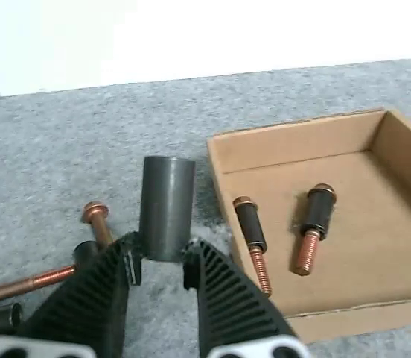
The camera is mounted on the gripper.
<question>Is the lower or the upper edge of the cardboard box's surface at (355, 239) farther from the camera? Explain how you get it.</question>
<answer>Normal (right, down, forward): [-0.05, -0.73, -0.68]
Result: Upper</answer>
